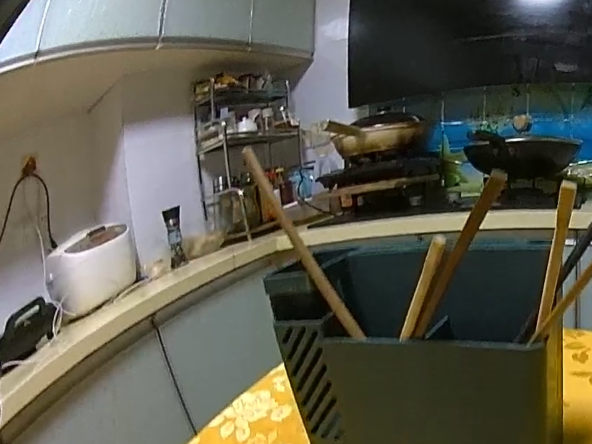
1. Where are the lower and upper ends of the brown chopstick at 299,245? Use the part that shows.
360,341 and 243,149
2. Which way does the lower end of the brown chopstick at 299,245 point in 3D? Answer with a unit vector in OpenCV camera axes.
(0.54, 0.83, -0.14)
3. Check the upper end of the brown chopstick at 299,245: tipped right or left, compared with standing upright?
Left
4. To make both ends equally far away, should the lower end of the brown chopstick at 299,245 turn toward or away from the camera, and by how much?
Turn it away from the camera by 6°
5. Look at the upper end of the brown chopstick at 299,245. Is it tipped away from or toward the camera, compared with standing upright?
Away from the camera
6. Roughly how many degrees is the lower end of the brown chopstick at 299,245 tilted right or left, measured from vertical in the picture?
Right by 31°
